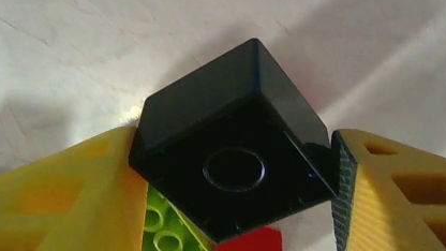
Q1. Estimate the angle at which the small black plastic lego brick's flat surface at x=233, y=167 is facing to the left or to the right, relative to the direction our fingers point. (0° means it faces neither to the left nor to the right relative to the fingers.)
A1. 1 deg left

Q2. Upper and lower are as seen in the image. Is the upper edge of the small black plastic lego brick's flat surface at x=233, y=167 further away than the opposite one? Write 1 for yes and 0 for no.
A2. 0

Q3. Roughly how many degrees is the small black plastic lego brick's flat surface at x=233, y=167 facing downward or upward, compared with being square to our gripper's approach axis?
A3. 3 deg up

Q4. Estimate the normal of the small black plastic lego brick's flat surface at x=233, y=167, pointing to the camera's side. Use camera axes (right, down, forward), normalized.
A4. (-0.03, 0.65, -0.76)

